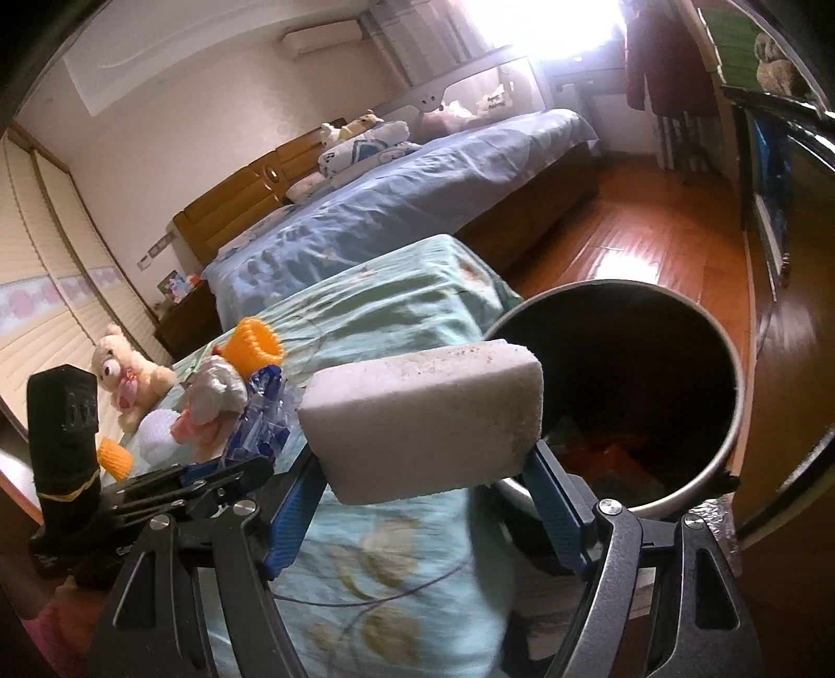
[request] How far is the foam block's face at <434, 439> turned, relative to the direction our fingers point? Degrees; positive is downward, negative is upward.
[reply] 10
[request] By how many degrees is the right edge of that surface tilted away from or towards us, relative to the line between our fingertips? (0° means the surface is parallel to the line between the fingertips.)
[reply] Away by 6°
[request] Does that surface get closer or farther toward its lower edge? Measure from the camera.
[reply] Farther
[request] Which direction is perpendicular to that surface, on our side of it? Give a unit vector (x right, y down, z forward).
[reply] [0.09, 0.36, -0.93]
